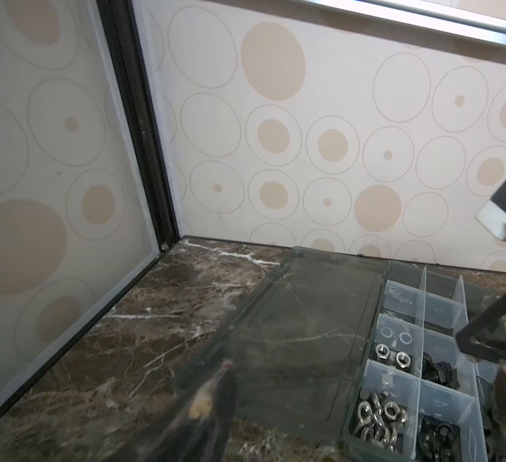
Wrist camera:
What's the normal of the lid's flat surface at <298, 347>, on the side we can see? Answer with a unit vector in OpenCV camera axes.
(-0.04, -0.86, -0.51)
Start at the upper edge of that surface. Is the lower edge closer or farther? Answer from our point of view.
Closer
